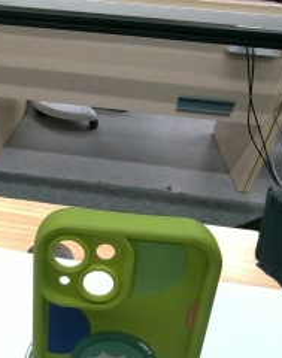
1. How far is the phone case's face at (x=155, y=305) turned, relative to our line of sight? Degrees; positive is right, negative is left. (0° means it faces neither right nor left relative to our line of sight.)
9
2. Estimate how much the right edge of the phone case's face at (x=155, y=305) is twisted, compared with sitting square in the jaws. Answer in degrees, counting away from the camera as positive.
-4
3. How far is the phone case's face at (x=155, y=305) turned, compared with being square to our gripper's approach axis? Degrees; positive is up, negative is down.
-3
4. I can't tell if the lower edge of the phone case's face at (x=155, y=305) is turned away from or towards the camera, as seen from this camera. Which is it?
away from the camera
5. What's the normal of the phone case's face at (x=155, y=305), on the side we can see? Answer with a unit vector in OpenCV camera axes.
[0.10, 0.36, -0.93]
